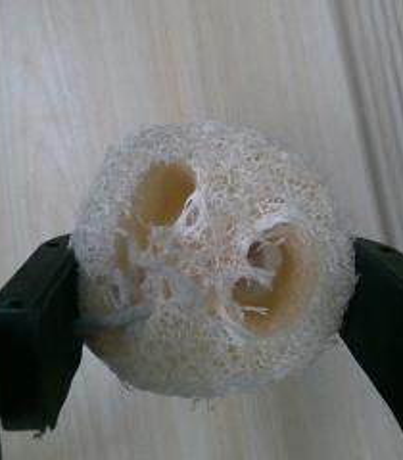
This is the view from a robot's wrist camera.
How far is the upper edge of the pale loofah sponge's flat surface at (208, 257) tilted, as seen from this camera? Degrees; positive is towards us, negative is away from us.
-4
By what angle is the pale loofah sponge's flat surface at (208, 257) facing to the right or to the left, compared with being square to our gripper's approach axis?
4 degrees to the left
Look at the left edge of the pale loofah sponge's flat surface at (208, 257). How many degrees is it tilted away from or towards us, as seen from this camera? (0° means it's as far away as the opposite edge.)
2 degrees towards us
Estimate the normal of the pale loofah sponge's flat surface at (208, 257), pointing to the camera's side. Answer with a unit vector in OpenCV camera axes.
[0.01, -0.13, -0.99]
